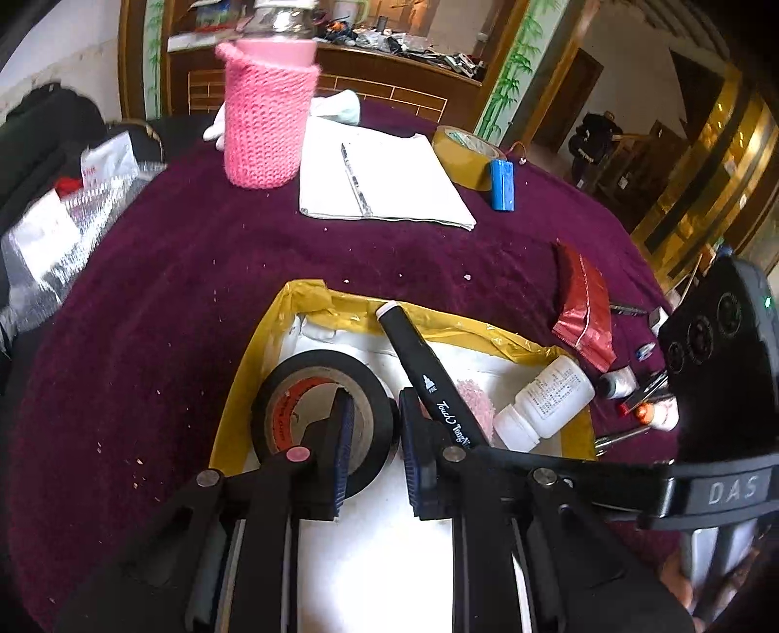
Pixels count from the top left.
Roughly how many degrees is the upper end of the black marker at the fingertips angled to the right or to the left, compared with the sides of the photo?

To the left by 31°

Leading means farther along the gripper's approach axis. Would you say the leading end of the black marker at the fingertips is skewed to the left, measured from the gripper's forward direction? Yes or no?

Yes

